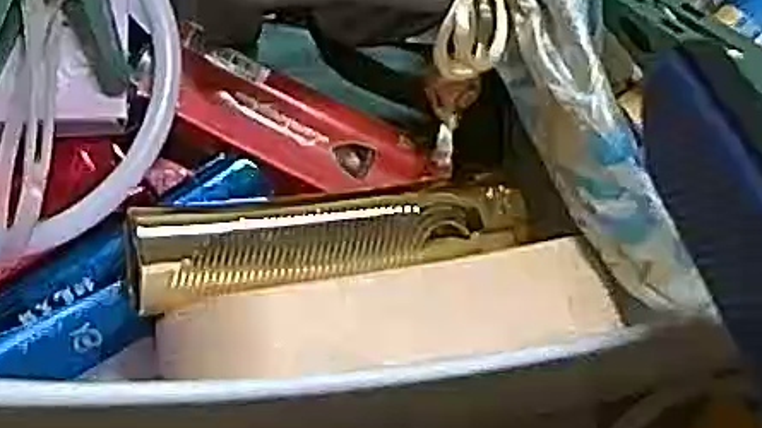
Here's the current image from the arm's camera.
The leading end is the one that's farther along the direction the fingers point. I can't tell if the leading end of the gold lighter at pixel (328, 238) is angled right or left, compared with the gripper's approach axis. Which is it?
right
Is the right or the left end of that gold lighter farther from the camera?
the right end
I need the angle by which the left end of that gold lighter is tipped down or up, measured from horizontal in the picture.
8 degrees down
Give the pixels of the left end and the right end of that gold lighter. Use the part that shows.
(127, 262) and (527, 203)
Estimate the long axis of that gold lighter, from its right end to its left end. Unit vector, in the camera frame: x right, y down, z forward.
x=-0.92, y=0.14, z=-0.37
